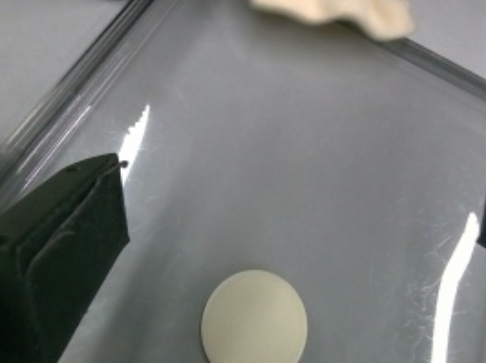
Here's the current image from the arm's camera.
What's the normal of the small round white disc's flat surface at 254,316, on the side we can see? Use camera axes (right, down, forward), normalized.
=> x=0.19, y=-0.32, z=-0.93
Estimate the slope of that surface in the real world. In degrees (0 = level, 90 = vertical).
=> 1 degree
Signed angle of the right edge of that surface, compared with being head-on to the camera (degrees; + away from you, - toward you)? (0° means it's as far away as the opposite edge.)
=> 13
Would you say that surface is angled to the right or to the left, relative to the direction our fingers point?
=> To the right
